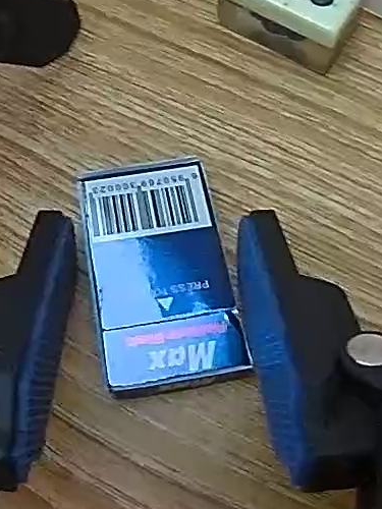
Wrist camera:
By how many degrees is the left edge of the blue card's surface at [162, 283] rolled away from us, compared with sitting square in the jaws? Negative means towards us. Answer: 2
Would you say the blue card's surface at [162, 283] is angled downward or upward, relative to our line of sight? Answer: up
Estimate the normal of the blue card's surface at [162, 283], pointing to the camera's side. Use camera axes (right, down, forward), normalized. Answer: (0.02, -0.36, -0.93)
